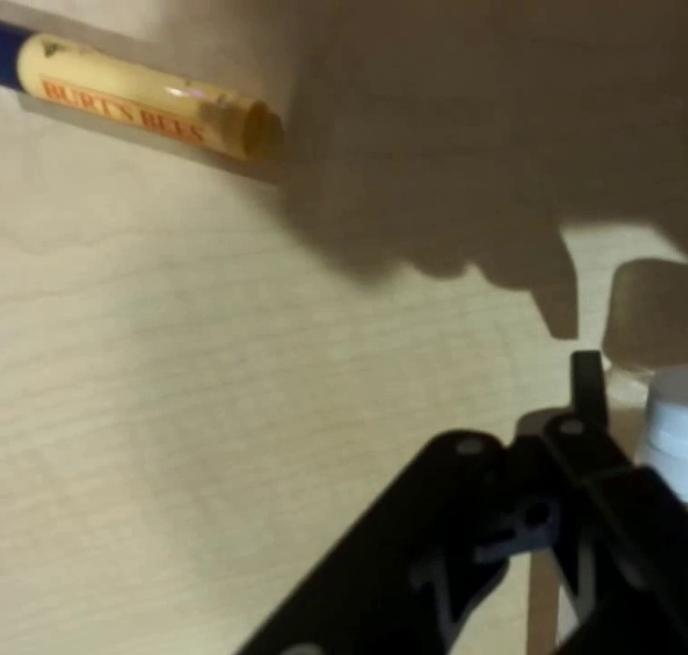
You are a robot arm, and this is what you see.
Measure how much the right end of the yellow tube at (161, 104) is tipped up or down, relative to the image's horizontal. Down by 17 degrees
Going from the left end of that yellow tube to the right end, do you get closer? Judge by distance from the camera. Yes
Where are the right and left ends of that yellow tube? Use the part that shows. (280, 142) and (17, 59)
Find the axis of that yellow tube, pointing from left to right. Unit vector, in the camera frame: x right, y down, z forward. (0.93, 0.28, -0.22)
